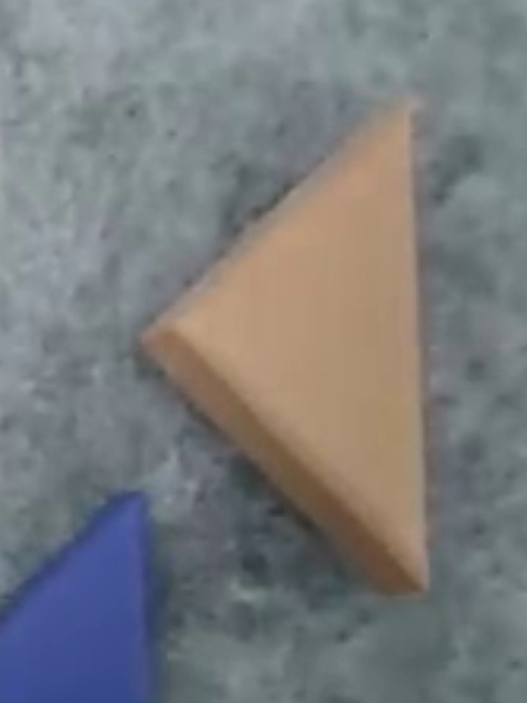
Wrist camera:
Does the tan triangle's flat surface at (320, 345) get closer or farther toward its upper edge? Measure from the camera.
farther
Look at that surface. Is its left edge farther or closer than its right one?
closer
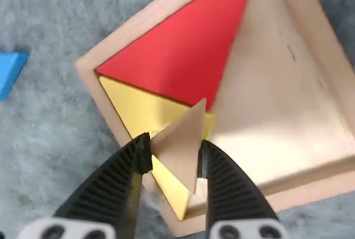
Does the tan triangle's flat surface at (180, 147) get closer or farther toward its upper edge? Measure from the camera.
closer
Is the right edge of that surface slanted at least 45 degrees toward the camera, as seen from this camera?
no
